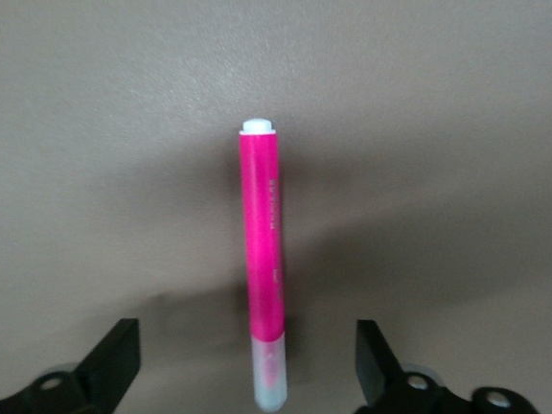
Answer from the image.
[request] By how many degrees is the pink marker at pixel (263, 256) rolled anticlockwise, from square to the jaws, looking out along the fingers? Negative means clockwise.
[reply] 1
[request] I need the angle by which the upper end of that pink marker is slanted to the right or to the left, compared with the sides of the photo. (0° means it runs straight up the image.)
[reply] left by 3°
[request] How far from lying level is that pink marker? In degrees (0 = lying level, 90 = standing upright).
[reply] 3°
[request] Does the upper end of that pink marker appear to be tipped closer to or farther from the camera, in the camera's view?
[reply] closer
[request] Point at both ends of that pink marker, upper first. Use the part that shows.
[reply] (257, 119) and (271, 411)
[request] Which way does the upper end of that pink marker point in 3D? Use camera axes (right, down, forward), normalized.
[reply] (-0.03, -0.96, -0.28)
